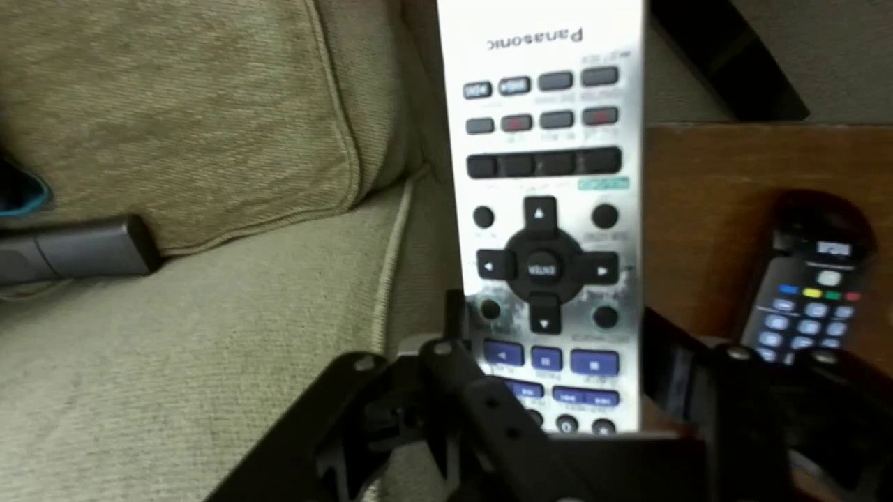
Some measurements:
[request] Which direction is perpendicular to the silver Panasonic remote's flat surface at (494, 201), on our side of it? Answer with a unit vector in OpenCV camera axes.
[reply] [-0.35, 0.27, -0.90]
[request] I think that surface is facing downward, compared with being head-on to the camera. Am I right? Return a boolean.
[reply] true
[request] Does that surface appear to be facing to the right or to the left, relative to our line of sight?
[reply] to the left
